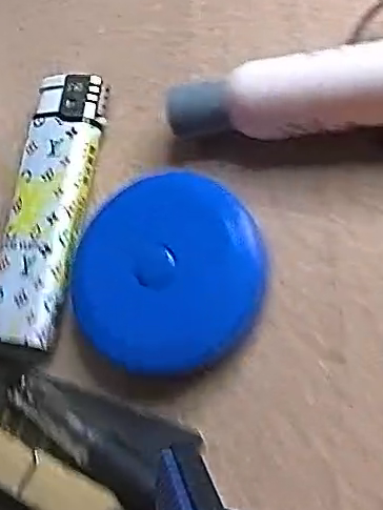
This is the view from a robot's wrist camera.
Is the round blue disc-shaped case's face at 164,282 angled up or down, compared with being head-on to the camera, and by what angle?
15 deg up
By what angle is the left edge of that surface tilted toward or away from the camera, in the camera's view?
24 deg away from the camera
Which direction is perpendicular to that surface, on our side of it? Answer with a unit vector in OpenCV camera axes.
[-0.36, -0.27, -0.90]
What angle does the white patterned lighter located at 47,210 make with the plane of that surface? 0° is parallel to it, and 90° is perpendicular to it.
2 deg
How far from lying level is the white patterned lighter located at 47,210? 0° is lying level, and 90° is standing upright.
1 deg
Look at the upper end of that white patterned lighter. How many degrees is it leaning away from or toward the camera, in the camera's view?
17 deg away from the camera
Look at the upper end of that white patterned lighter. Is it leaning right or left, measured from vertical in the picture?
right
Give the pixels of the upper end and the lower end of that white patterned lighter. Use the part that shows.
80,71 and 15,349
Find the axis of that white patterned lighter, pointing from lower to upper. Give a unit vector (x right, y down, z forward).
[0.18, -0.95, 0.25]
